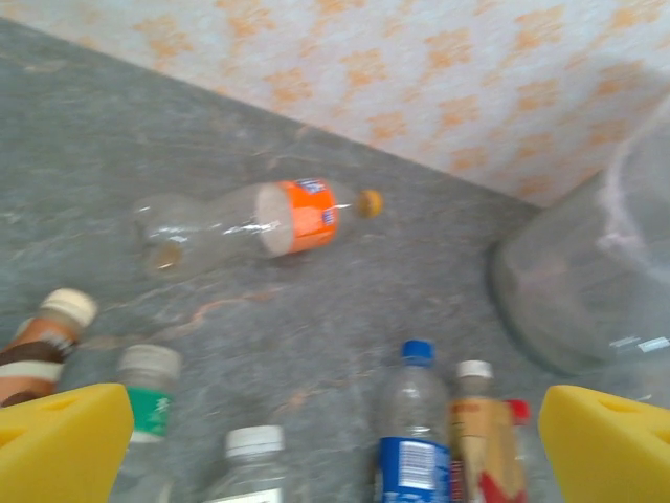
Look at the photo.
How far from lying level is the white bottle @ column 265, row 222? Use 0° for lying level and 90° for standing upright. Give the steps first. Ends: right column 381, row 197; left column 140, row 249
Axis, left to right (right, down, forward): x=0.83, y=-0.23, z=0.51
Up: x=0.46, y=-0.45, z=-0.76
Result: 6°.
